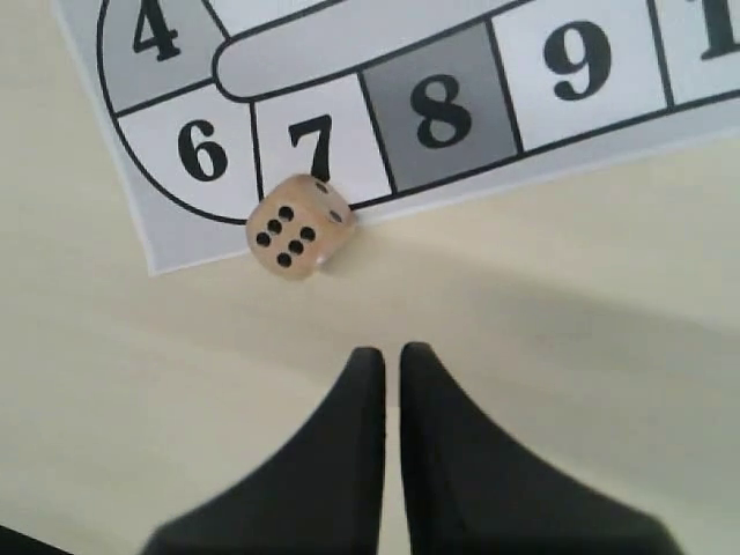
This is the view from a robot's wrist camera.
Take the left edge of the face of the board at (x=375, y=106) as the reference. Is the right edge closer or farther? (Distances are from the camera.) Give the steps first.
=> Normal (right, down, forward): (-0.25, 0.31, -0.92)
Result: closer
